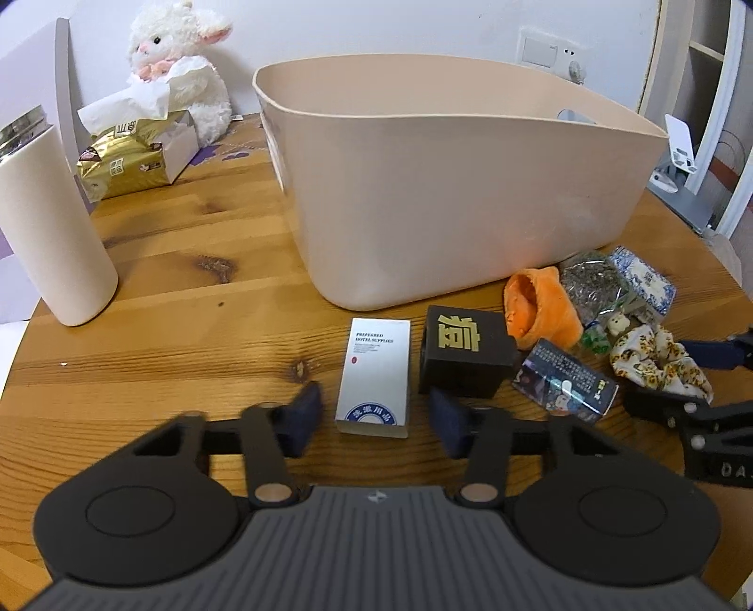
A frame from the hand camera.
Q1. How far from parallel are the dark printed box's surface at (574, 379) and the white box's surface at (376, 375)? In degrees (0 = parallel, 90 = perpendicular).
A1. 1°

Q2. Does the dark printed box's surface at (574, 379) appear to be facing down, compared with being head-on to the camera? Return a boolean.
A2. False

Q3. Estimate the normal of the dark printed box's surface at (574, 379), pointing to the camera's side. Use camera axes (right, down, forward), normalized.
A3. x=0.00, y=-0.65, z=-0.76

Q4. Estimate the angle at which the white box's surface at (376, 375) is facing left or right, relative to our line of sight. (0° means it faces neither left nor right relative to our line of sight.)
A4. Left by 1°

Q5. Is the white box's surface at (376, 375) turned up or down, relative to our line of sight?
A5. Up

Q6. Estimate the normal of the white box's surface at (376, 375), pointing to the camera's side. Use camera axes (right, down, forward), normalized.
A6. x=-0.01, y=-0.66, z=-0.76

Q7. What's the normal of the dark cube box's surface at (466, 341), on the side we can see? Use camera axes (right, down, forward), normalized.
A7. x=0.03, y=-0.67, z=-0.74

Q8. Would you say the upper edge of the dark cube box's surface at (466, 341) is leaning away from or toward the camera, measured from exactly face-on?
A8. Away from the camera

